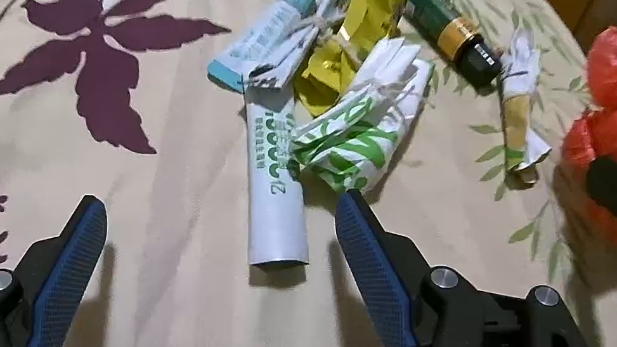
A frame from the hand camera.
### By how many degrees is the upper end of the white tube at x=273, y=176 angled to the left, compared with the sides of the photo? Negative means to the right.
3

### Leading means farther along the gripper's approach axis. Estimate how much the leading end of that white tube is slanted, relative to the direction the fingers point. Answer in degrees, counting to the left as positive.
-3

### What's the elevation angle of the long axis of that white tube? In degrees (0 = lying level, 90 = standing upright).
3°

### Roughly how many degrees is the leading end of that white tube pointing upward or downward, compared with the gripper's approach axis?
31° upward

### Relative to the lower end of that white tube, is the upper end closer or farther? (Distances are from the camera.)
farther

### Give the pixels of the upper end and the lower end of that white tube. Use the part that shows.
x=268, y=84 and x=277, y=268

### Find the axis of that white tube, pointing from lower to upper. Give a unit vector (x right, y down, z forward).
x=-0.10, y=-0.84, z=0.54

